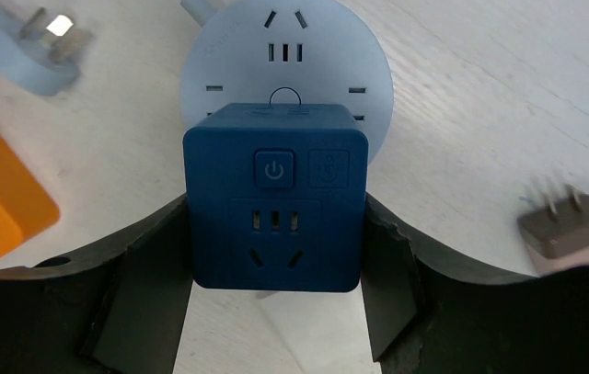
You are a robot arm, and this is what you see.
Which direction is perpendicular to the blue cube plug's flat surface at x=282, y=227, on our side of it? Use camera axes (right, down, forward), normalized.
x=-0.05, y=0.27, z=-0.96

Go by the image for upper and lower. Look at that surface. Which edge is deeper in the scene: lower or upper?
lower

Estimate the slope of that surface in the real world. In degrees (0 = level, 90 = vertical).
5°

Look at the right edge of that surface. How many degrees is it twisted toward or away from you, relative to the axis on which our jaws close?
toward by 2°

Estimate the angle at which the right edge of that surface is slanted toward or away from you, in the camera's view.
toward by 5°

